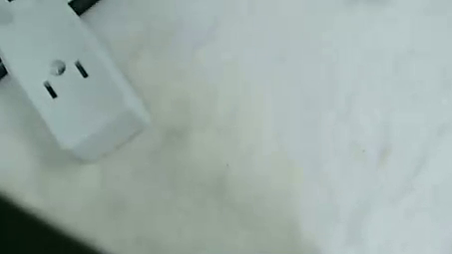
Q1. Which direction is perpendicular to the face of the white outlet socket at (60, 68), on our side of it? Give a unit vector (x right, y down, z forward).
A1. [-0.16, -0.40, -0.90]

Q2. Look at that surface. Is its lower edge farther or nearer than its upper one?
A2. nearer

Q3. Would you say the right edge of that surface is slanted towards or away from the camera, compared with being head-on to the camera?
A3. towards the camera

